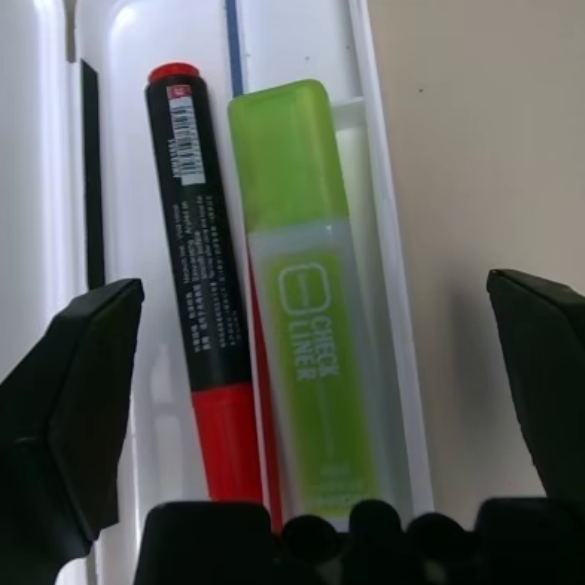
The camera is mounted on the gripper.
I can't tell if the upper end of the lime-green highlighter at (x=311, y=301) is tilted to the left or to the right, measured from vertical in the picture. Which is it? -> Left
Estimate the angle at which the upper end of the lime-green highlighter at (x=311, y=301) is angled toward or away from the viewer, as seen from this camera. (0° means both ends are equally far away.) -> Toward by 1 degree
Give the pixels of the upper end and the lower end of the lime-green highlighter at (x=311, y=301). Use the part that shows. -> (x=278, y=85) and (x=345, y=525)
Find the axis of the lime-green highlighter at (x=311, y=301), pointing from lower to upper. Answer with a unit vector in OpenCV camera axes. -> [-0.15, -0.99, 0.00]
